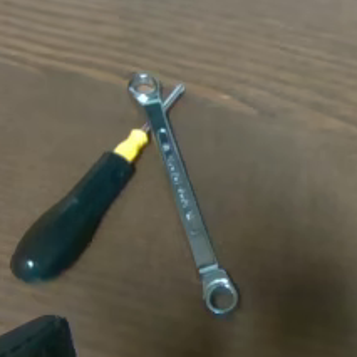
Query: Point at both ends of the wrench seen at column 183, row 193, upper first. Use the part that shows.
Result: column 141, row 71 and column 225, row 314
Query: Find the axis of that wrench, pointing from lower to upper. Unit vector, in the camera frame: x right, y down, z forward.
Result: (-0.27, -0.81, 0.52)
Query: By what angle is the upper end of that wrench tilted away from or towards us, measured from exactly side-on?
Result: away by 32°
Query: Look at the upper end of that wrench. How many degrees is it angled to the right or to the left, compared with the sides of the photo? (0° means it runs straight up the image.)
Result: left by 19°
